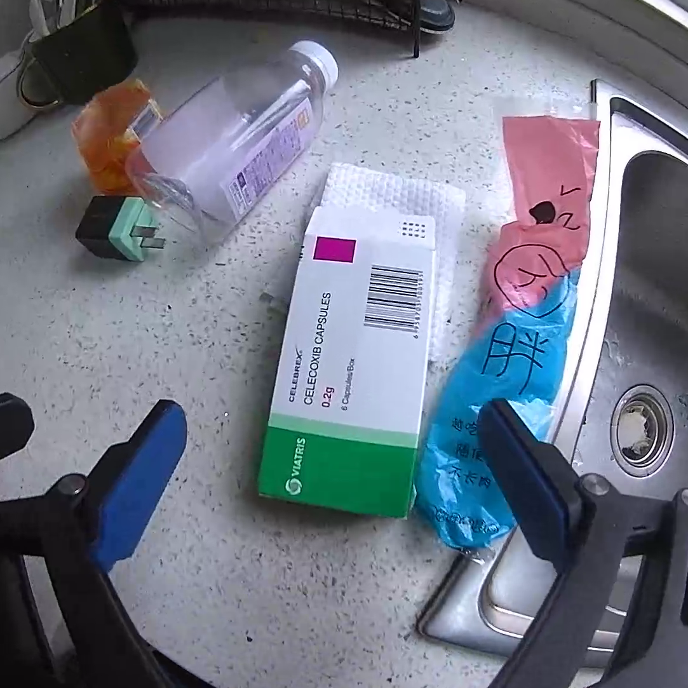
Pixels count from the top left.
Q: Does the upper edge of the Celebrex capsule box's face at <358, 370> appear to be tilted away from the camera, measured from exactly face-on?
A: Yes
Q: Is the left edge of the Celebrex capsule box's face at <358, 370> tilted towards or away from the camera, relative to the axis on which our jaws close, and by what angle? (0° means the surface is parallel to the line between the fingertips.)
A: 5 degrees away
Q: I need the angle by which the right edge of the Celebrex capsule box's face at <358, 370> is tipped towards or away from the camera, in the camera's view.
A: 1 degree towards
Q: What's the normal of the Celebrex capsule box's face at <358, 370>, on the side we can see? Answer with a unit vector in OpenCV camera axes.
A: [-0.06, -0.24, -0.97]
